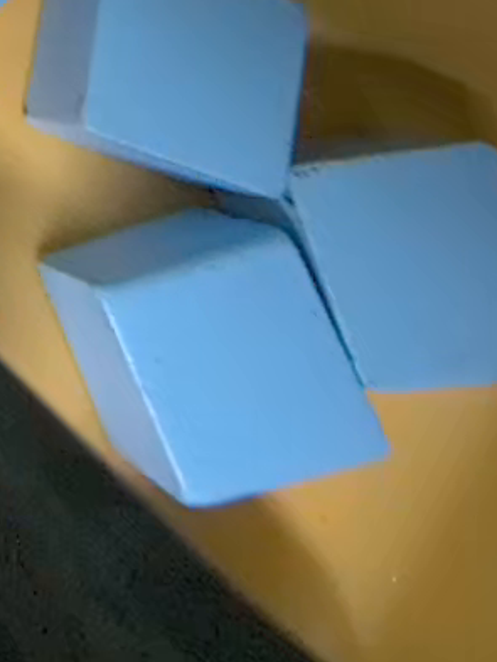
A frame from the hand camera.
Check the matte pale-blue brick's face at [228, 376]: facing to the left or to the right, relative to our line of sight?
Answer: To the right.
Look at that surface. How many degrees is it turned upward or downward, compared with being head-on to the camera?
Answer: 13 degrees downward.
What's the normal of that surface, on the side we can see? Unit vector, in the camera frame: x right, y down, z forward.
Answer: x=0.42, y=0.17, z=-0.89
